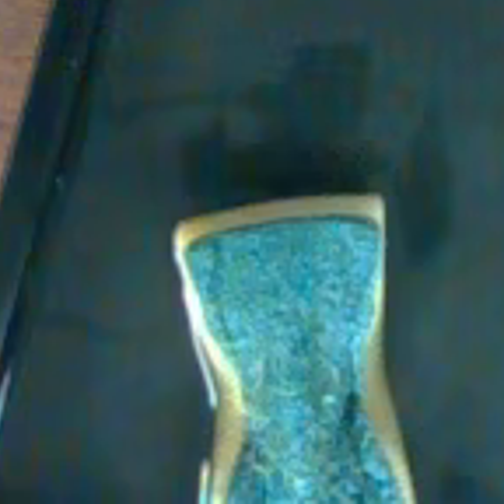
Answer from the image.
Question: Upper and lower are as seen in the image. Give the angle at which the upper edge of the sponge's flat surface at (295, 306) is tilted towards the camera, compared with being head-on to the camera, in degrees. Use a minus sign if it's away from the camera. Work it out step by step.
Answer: Normal (right, down, forward): [-0.03, 0.20, -0.98]
Result: 14

